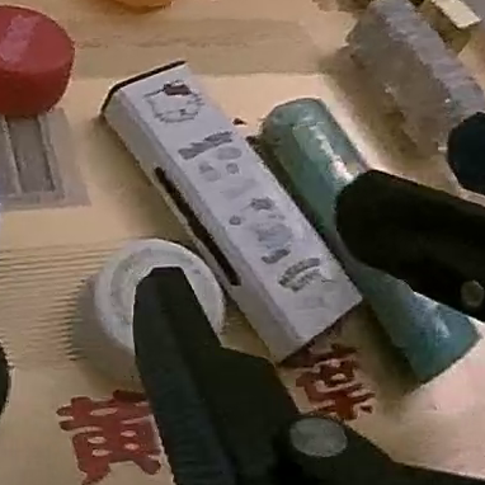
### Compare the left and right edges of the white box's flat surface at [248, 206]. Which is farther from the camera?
Right

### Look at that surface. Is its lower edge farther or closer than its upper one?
Closer

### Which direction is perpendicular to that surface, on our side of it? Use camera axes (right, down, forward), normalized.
x=0.42, y=-0.46, z=-0.78

